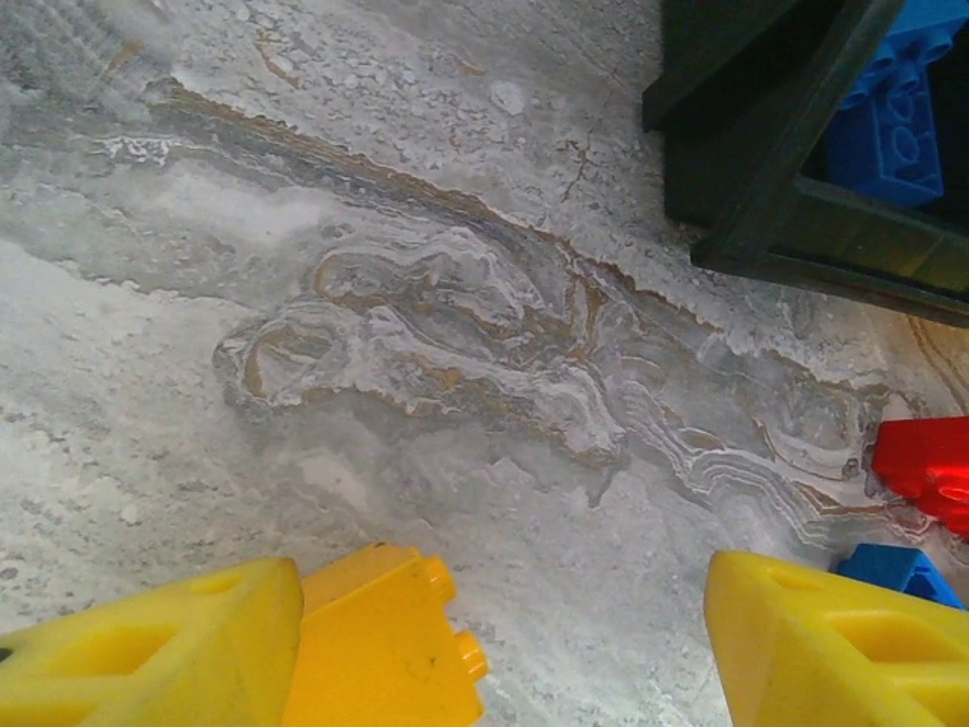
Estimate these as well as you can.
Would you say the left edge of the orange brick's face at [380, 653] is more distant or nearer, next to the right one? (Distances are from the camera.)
Nearer
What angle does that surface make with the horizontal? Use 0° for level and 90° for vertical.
2 deg
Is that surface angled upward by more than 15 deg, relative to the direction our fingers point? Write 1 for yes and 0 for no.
1
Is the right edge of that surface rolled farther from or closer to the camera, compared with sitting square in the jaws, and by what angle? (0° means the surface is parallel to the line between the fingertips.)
23 deg farther from the camera
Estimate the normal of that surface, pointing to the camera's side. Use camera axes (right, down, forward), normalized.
x=0.37, y=-0.15, z=-0.92
